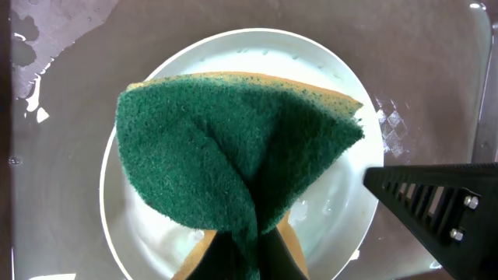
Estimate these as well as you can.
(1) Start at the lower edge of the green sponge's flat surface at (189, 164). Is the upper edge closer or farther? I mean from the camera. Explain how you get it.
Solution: Normal (right, down, forward): [-0.09, 0.09, -0.99]
Result: Closer
